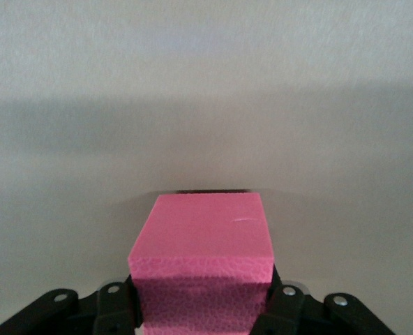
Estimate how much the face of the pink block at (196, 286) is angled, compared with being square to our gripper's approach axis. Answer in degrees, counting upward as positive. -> -15
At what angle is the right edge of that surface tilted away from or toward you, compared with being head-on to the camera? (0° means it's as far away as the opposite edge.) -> 6° toward me
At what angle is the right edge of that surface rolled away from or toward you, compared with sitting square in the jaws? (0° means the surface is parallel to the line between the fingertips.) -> 0°
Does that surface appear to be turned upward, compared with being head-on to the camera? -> no
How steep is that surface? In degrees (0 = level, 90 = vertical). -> 1°
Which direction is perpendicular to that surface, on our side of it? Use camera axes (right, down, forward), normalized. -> (-0.06, 0.33, -0.94)
